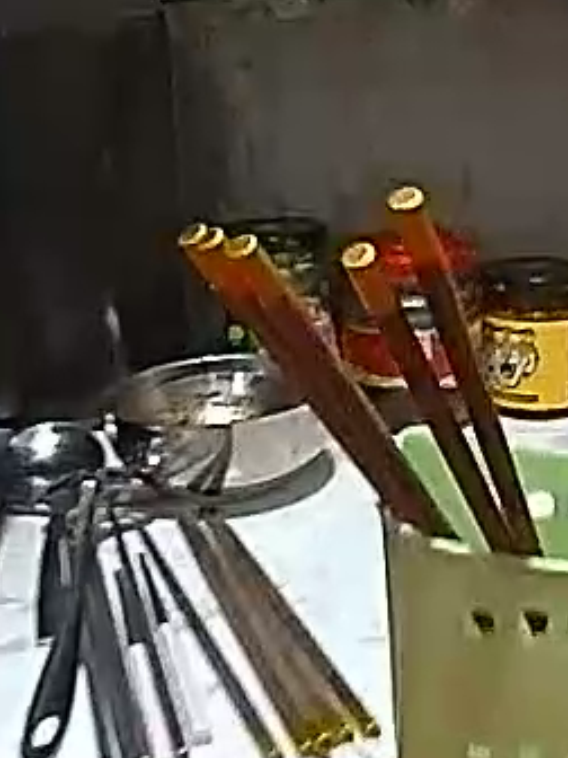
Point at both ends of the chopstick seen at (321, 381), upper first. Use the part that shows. (201, 221) and (439, 544)
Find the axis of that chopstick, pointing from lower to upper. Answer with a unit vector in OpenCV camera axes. x=-0.48, y=-0.64, z=-0.60
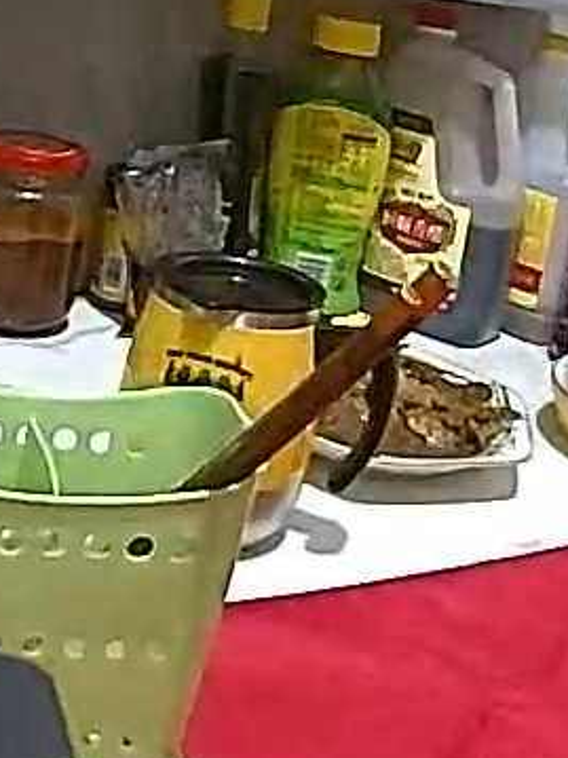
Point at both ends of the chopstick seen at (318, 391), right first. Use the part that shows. (443, 276) and (190, 502)
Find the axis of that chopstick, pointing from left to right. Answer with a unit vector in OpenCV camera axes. x=0.61, y=-0.55, z=-0.58
